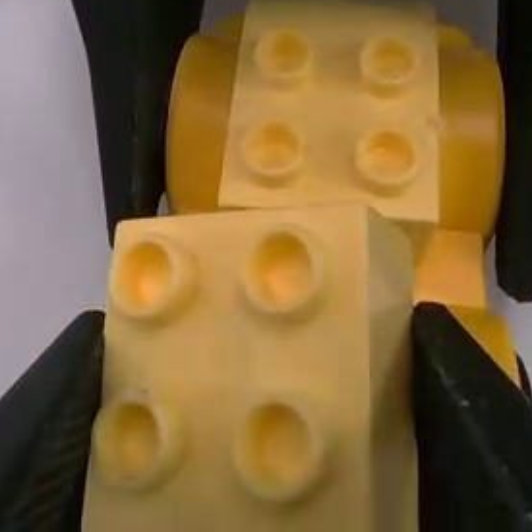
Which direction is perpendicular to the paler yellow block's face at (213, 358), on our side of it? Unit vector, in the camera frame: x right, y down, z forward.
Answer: x=-0.22, y=-0.17, z=-0.96
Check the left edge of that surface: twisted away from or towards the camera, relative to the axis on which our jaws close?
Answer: away from the camera
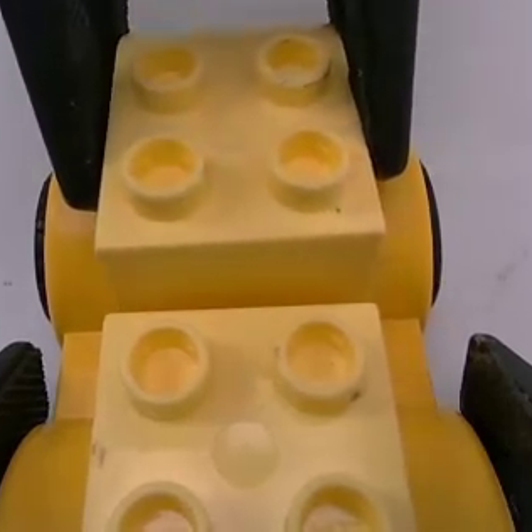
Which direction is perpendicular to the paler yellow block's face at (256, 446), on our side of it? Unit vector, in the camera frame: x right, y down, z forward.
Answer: x=-0.04, y=-0.53, z=-0.85
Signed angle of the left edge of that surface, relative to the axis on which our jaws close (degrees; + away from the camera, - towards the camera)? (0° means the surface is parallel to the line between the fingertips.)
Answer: 3
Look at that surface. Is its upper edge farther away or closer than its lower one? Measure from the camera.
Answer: farther away
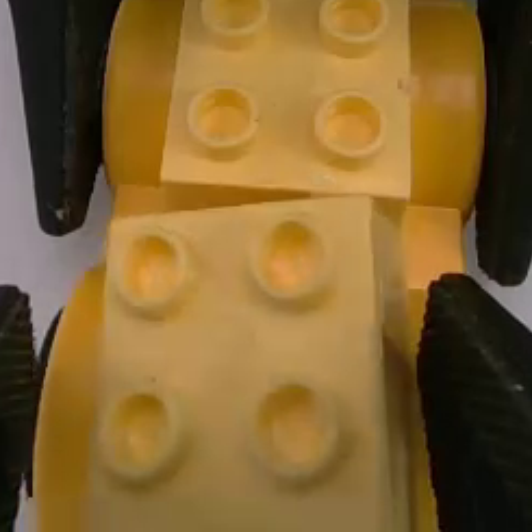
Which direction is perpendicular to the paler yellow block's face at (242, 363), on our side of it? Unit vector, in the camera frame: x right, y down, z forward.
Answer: x=-0.07, y=-0.28, z=-0.96
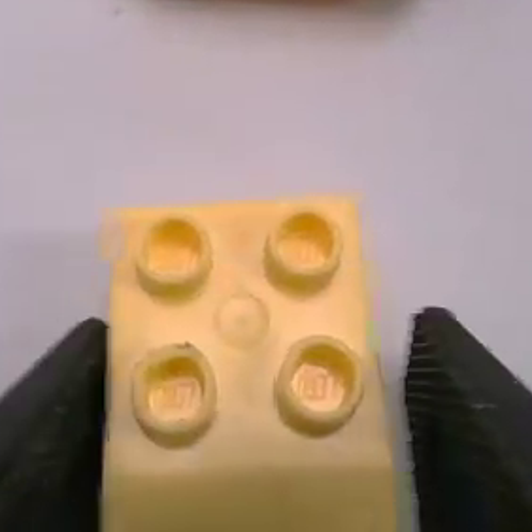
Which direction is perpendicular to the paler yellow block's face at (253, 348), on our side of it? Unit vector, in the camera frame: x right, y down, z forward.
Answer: x=0.04, y=-0.31, z=-0.95
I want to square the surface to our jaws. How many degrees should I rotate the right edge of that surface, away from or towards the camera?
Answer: turn it 2° towards the camera
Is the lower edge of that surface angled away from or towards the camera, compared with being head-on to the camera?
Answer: towards the camera
